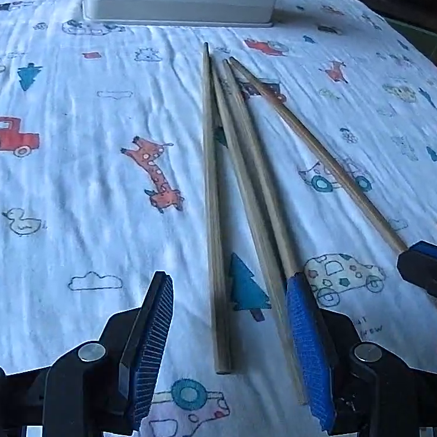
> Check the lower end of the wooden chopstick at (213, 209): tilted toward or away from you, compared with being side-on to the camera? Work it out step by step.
Ends: lower (222, 374); upper (207, 43)
Axis, upper to lower (right, down, forward): x=0.05, y=0.82, z=-0.57
Result: toward
